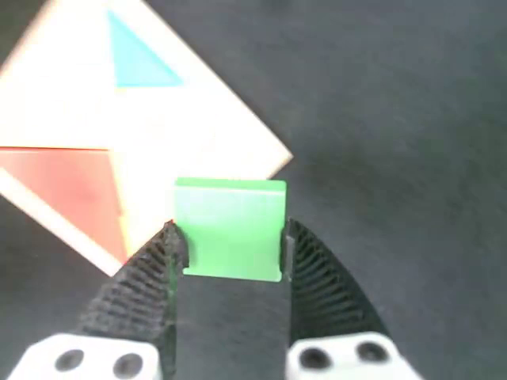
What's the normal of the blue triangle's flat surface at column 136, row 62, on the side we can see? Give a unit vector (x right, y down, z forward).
x=0.05, y=0.31, z=-0.95

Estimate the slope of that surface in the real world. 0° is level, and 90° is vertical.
1°

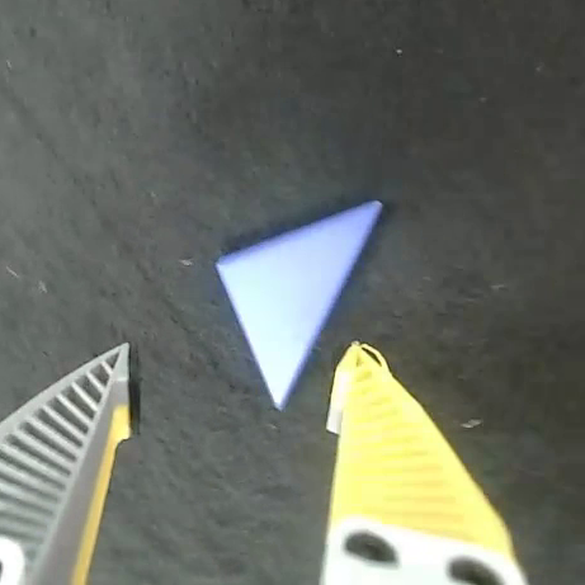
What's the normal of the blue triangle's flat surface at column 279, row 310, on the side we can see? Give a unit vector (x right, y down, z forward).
x=-0.12, y=0.36, z=-0.93

